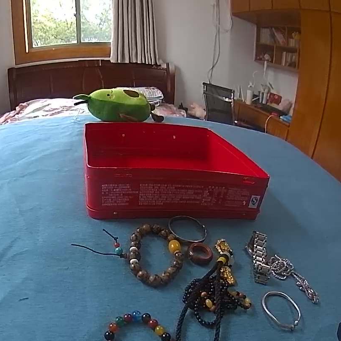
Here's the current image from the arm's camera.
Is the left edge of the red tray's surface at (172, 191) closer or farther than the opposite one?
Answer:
closer
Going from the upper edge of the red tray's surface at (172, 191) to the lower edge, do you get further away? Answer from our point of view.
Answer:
yes
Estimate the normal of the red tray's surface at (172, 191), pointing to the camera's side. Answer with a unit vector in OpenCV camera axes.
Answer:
x=0.28, y=0.38, z=-0.88
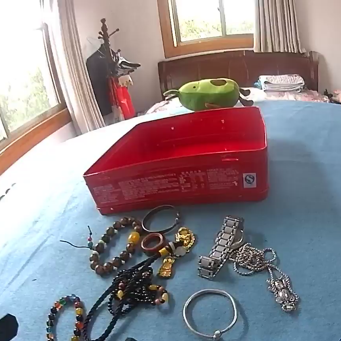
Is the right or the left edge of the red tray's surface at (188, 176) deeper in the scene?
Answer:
left
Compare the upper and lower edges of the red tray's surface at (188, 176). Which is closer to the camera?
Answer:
upper
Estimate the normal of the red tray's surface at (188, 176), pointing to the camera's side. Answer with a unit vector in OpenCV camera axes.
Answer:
x=-0.25, y=0.45, z=-0.86
